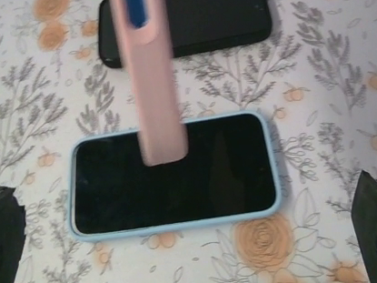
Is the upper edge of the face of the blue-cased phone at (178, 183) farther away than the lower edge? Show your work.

Normal (right, down, forward): (-0.18, -0.29, -0.94)
Result: Yes.

